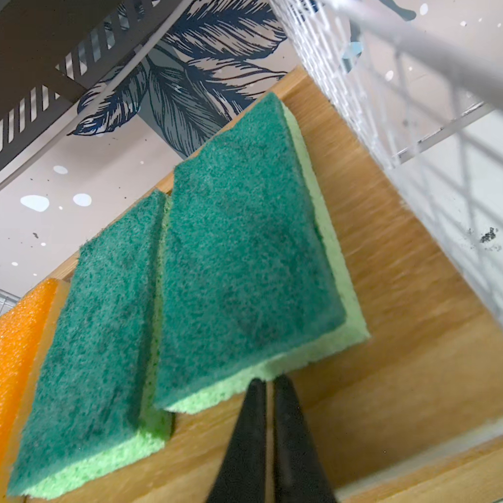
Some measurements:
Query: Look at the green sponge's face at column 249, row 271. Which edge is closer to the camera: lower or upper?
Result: lower
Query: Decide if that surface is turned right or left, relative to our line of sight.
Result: left
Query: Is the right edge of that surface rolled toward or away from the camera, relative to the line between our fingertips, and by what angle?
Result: toward by 33 deg
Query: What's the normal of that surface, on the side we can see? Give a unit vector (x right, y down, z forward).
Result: x=-0.58, y=-0.44, z=-0.68
